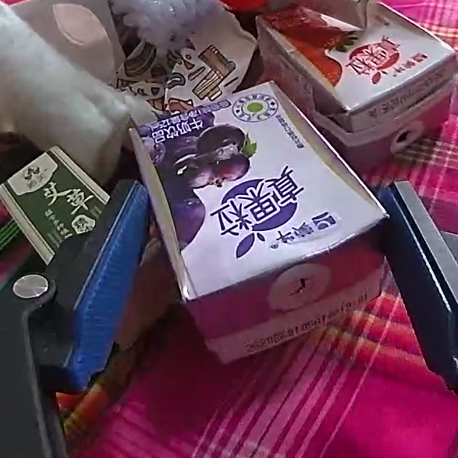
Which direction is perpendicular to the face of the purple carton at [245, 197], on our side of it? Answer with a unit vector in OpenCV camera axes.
[-0.18, -0.60, -0.78]
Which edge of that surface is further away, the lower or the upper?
upper
